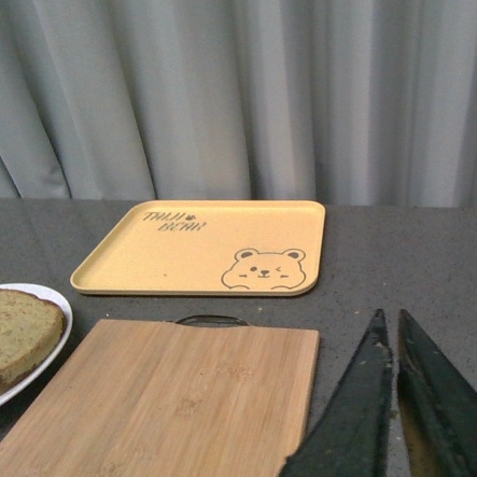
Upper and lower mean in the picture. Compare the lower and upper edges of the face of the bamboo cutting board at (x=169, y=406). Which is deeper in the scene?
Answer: the upper edge
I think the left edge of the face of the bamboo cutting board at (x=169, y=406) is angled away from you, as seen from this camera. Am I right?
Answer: yes
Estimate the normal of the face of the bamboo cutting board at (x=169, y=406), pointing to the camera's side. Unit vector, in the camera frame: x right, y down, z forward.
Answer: (-0.18, -0.83, -0.52)
